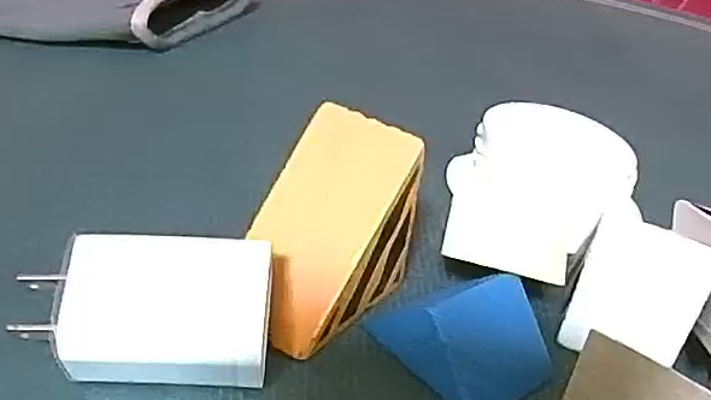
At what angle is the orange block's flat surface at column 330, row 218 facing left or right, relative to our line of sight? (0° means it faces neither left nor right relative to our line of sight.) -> Left by 22°
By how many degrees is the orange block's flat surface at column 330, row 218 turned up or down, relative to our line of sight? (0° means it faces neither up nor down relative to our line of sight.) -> Up by 25°
